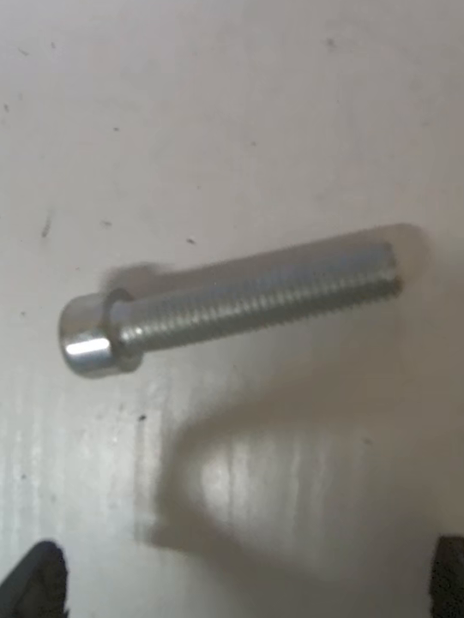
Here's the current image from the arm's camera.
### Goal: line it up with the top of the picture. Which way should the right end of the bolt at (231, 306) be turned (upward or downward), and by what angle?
turn it down by 14 deg

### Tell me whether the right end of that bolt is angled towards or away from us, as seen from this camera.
towards

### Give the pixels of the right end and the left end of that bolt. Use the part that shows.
(397, 264) and (61, 348)

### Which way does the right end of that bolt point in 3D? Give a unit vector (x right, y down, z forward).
[0.93, -0.22, -0.29]

